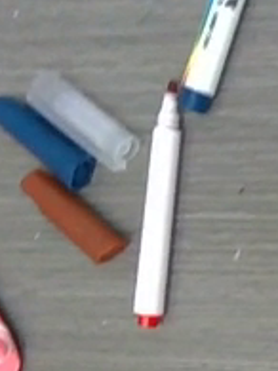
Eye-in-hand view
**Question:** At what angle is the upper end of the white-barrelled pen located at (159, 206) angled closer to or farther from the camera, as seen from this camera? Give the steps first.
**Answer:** Ends: upper (171, 82); lower (147, 326)
Axis, lower to upper (right, down, forward): x=0.13, y=-0.99, z=0.03
Result: 0°

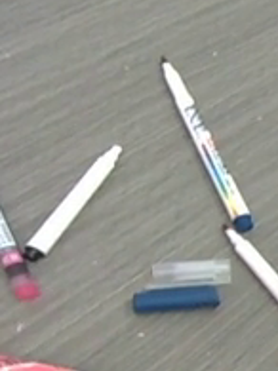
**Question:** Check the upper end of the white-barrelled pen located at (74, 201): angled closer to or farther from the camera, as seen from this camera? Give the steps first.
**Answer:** Ends: upper (119, 146); lower (27, 259)
Axis, lower to upper (right, down, forward): x=0.49, y=-0.74, z=0.47
Result: farther from the camera

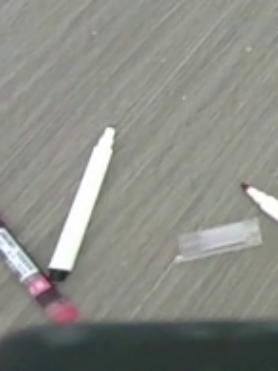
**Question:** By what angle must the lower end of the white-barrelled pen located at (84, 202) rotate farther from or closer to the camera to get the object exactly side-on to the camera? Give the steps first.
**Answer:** Ends: lower (55, 281); upper (112, 128)
Axis, upper to lower (right, down, forward): x=-0.25, y=0.93, z=-0.26
Result: turn it 13° farther from the camera

